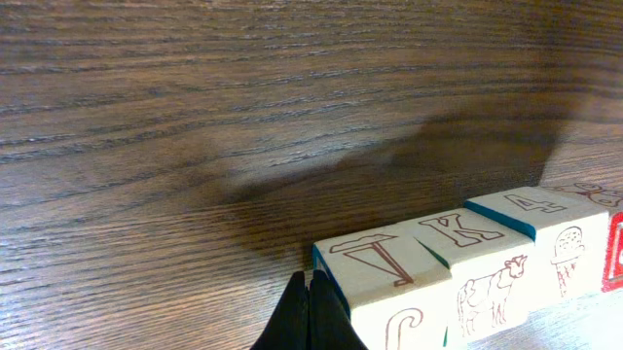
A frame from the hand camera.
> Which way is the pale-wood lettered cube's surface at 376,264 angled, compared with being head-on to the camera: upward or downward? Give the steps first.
Normal (right, down, forward): x=-0.02, y=-0.91, z=-0.41
Result: up
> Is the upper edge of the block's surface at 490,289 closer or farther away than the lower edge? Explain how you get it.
Normal (right, down, forward): x=0.30, y=0.23, z=-0.93
Result: closer
